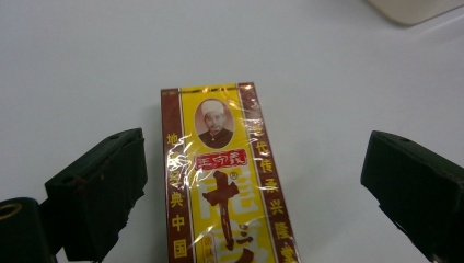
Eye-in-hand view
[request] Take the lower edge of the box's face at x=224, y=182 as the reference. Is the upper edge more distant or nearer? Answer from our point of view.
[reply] More distant.
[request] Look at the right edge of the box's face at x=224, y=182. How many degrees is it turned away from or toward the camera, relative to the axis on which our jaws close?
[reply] 6° away.
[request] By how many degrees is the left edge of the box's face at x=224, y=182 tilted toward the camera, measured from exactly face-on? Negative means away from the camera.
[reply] 5
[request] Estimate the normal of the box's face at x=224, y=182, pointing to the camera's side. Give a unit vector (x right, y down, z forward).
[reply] [0.11, -0.47, -0.87]
